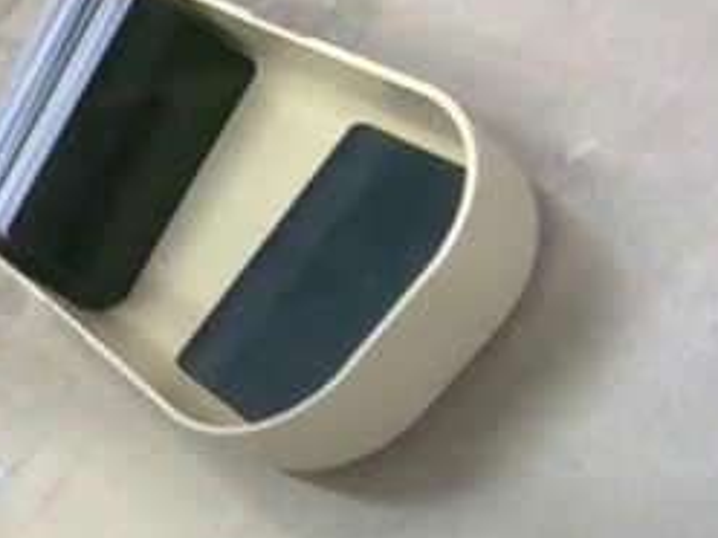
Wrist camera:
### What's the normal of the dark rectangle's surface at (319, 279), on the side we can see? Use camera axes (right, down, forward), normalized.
x=-0.51, y=-0.40, z=-0.76

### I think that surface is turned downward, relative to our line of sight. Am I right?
no

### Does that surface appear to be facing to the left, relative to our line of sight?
yes

